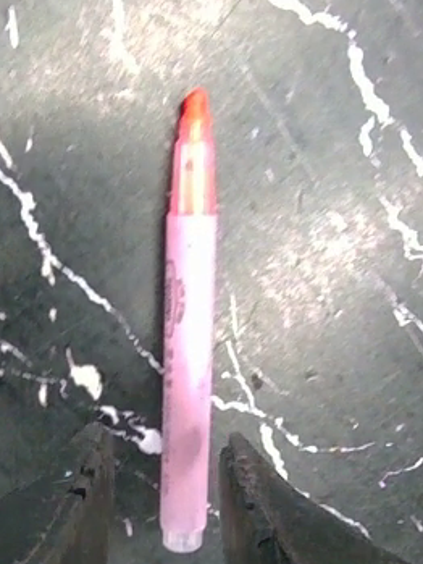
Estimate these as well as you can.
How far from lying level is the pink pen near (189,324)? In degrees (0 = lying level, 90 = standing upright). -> 0°
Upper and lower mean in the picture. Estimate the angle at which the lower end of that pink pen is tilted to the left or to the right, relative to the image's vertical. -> 2° left
